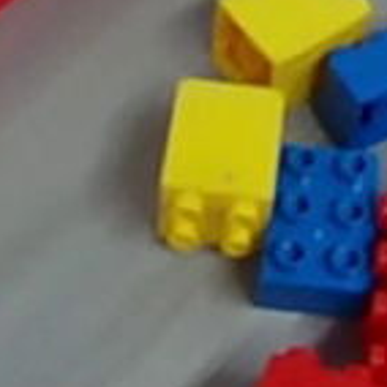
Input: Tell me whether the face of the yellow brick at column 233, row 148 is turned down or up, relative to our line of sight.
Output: Up.
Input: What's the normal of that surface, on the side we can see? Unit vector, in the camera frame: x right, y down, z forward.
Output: x=0.05, y=-0.49, z=-0.87
